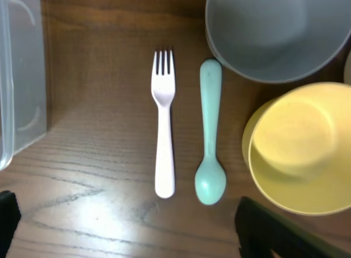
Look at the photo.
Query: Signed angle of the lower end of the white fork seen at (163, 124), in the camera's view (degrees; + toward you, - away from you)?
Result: -7
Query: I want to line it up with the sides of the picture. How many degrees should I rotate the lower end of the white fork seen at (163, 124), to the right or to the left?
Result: Turn it 2° to the left
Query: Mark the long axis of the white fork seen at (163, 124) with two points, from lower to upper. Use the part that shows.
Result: (165, 198) and (161, 50)
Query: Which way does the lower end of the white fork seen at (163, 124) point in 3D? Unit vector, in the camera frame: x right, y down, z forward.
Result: [0.02, 0.99, 0.12]
